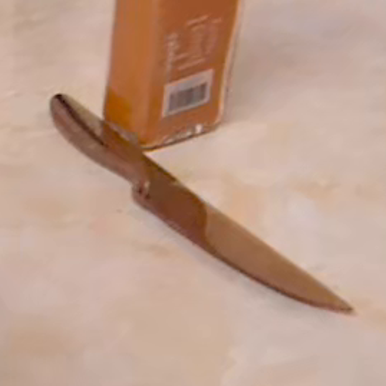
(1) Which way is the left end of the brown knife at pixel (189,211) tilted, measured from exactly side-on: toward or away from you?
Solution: away
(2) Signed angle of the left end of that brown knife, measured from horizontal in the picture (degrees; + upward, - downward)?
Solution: 37
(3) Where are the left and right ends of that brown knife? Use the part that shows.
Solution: (47,105) and (340,322)
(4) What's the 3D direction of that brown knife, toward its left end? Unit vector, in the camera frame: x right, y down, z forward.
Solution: (-0.58, -0.44, 0.69)
